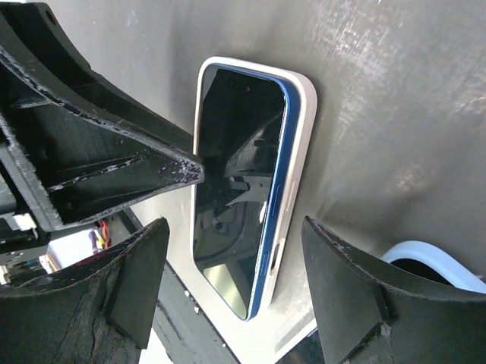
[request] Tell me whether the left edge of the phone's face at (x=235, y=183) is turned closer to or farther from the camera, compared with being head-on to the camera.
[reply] farther from the camera
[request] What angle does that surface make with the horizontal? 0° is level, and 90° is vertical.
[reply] 6°
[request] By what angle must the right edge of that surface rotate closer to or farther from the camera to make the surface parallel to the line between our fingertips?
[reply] turn it farther from the camera by 50°
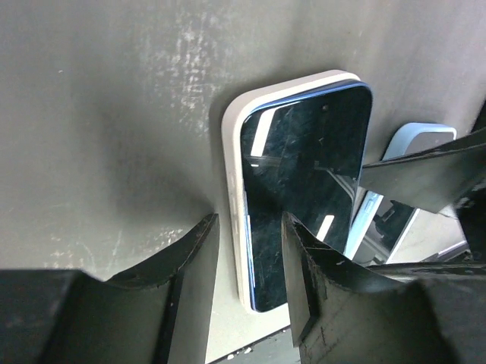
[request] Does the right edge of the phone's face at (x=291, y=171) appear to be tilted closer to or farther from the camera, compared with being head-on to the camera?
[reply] farther from the camera
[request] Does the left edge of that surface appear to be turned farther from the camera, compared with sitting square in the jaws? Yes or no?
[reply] no
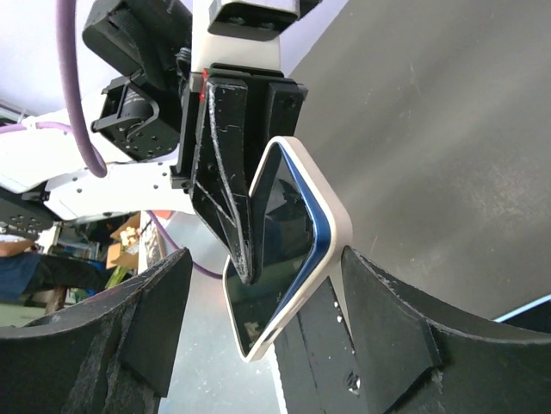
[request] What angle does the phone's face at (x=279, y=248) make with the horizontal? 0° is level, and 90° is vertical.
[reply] 23°
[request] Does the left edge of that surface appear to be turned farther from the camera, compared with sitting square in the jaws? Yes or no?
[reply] yes
